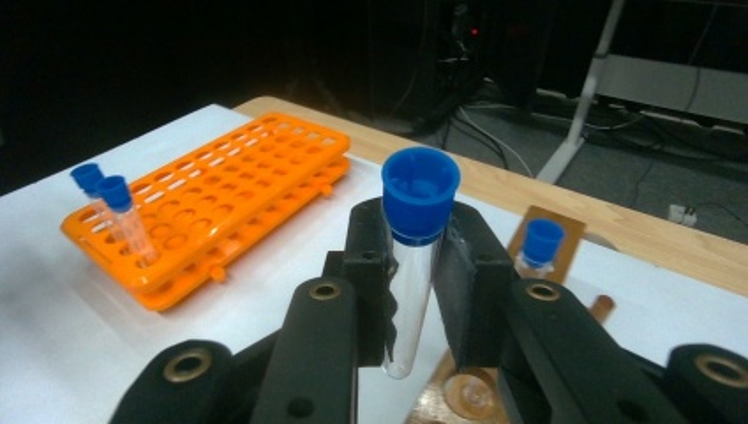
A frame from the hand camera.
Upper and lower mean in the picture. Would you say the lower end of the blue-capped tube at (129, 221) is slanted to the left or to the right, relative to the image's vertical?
right
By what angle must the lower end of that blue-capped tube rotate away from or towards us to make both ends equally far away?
turn it towards us by 41 degrees
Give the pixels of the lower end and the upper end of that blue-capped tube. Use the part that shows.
(149, 264) and (107, 177)
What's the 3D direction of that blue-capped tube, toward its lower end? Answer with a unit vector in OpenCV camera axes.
x=-0.10, y=0.71, z=0.69
